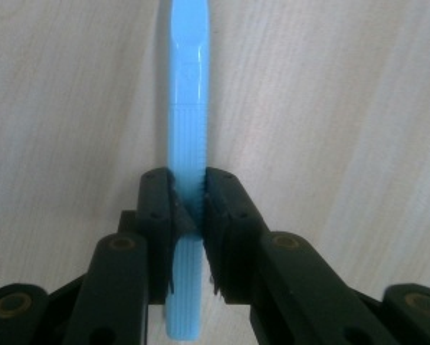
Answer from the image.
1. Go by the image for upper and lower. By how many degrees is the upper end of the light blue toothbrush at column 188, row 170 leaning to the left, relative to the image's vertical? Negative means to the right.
0
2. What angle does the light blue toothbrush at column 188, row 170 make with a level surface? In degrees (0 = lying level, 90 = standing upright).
3°.
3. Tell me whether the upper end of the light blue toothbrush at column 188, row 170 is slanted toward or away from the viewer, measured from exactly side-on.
Toward.
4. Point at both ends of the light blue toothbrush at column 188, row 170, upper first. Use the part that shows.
column 189, row 0 and column 187, row 339
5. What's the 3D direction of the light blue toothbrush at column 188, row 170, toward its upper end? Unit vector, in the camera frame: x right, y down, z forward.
[0.02, -0.98, -0.18]
